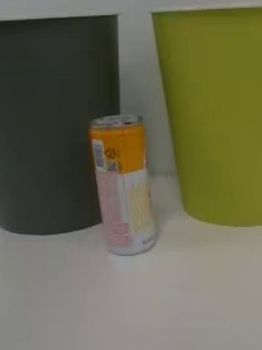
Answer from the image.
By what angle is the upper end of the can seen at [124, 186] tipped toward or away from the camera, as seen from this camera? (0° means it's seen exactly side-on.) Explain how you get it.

Ends: upper [114, 115]; lower [133, 255]
Axis, lower to upper (right, down, forward): x=-0.12, y=-0.95, z=-0.30
Result: Toward the camera by 19 degrees.

